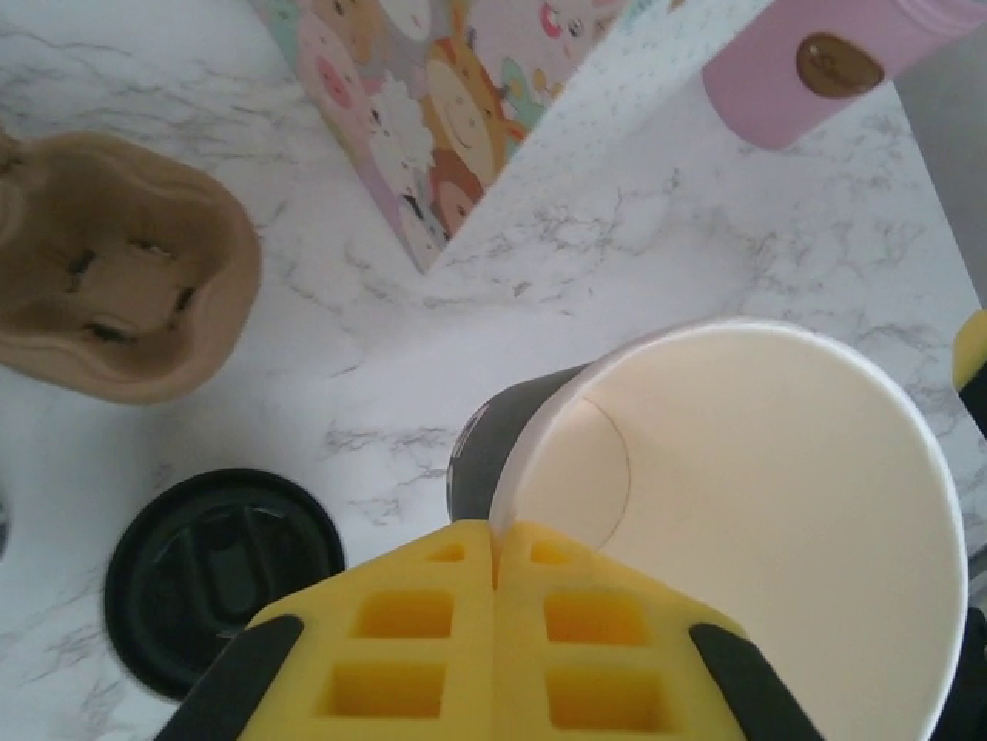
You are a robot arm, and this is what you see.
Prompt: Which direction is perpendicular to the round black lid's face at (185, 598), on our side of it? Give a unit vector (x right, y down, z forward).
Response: (0.43, -0.10, -0.90)

